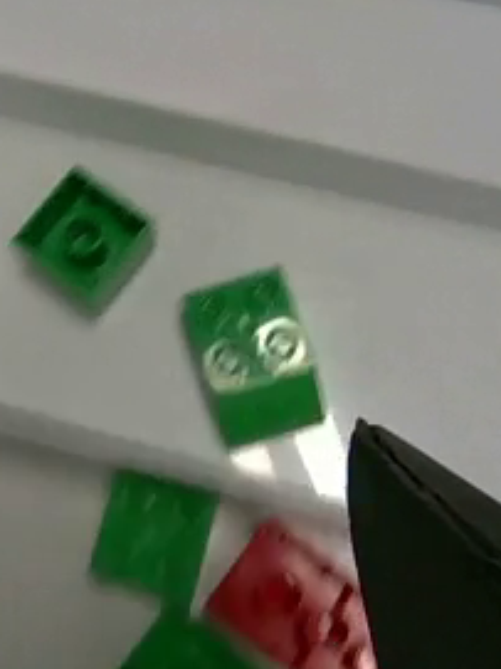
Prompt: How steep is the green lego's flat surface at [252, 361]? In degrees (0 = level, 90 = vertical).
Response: 6°

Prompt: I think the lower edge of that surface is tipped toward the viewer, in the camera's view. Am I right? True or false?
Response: True

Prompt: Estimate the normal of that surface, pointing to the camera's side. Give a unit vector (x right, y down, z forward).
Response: x=0.04, y=-0.30, z=-0.95

